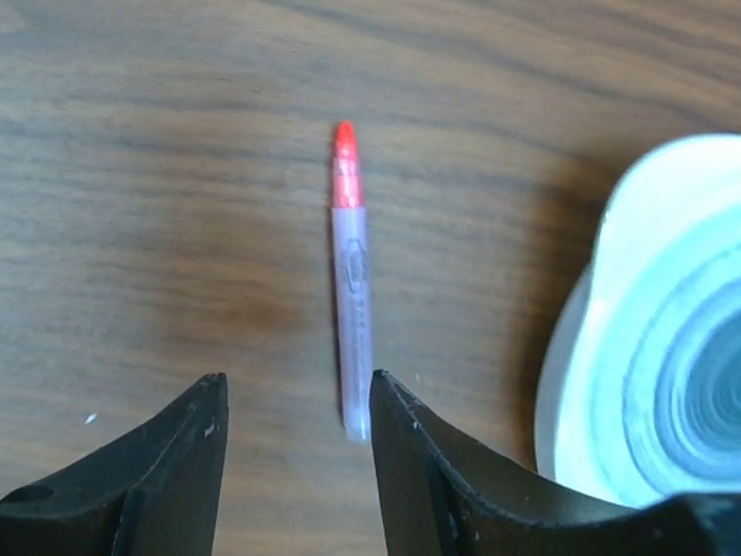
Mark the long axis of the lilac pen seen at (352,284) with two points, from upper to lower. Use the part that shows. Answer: (345,122) and (358,442)
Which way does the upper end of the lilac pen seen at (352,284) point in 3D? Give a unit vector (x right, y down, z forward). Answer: (-0.03, -0.98, -0.21)
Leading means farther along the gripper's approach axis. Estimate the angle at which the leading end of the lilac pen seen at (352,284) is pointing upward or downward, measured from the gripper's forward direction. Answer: Upward by 55 deg
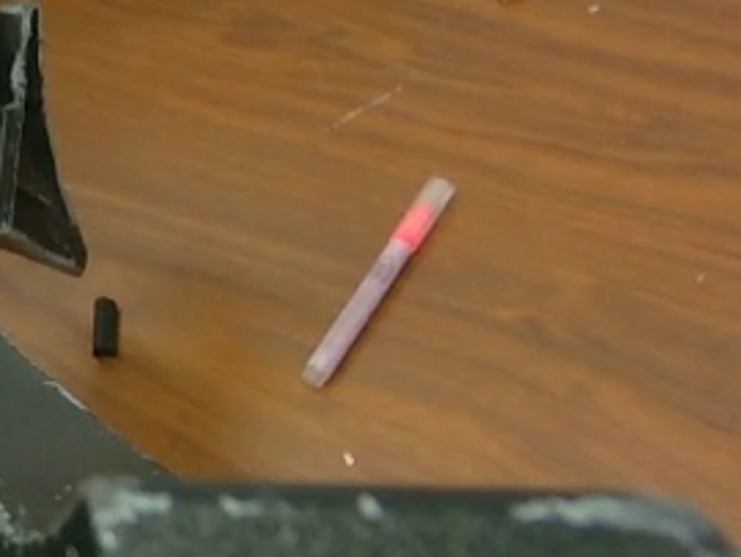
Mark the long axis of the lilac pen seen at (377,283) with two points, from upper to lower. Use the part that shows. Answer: (446,180) and (309,384)
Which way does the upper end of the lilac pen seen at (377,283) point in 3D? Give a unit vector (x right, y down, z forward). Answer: (0.50, -0.77, 0.40)
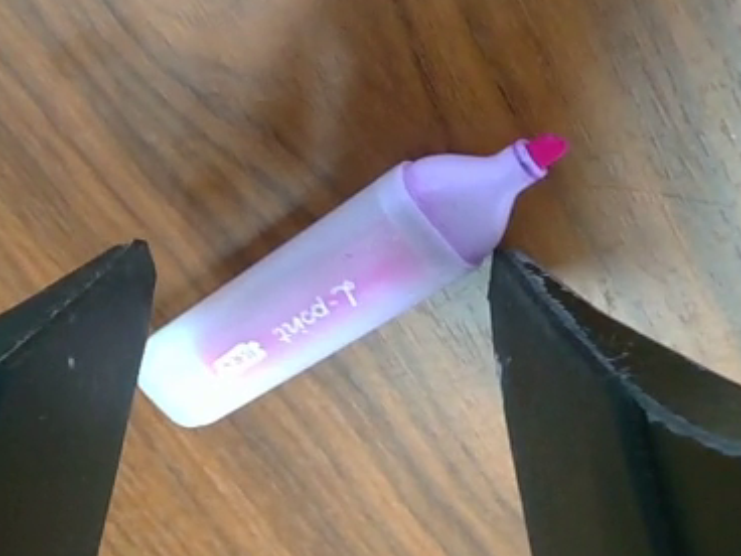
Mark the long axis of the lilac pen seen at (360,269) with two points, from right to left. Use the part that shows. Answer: (561,139) and (150,403)
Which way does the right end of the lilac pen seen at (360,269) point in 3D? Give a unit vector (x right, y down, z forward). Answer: (0.77, -0.48, -0.42)
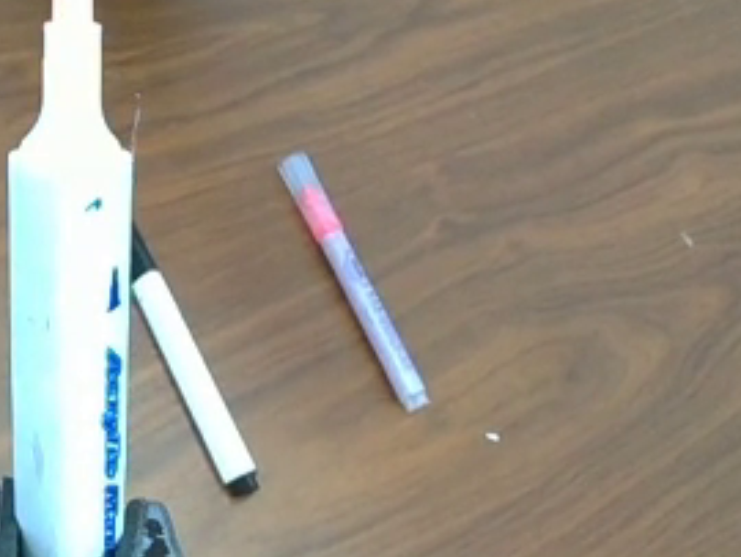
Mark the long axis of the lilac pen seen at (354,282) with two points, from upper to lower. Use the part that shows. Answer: (289,156) and (420,409)
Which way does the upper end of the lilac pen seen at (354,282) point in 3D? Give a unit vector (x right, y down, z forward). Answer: (-0.45, -0.86, 0.23)
